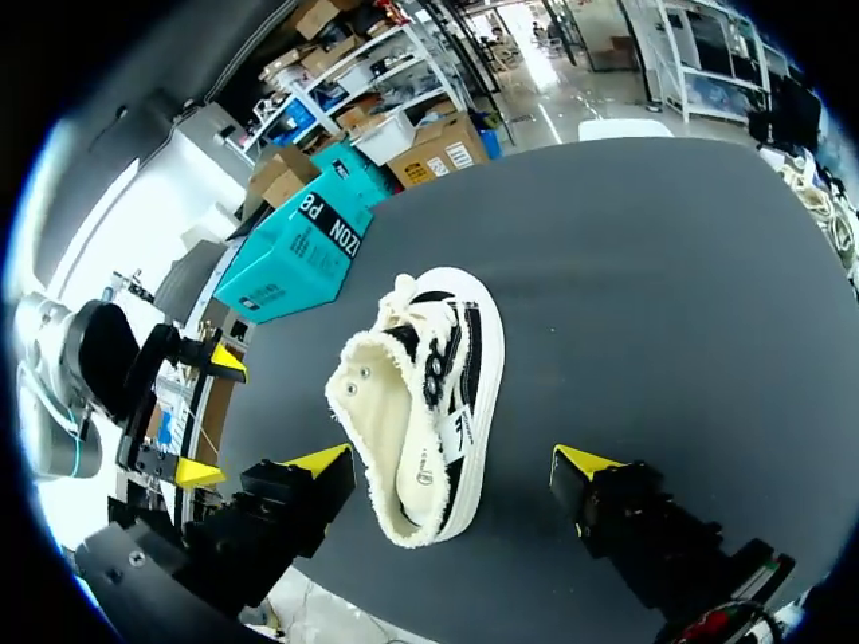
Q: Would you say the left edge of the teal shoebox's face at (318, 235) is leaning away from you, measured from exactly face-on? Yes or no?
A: no
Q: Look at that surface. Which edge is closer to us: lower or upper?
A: lower
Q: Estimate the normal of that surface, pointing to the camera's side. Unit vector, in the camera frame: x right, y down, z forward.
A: [0.85, -0.10, -0.52]
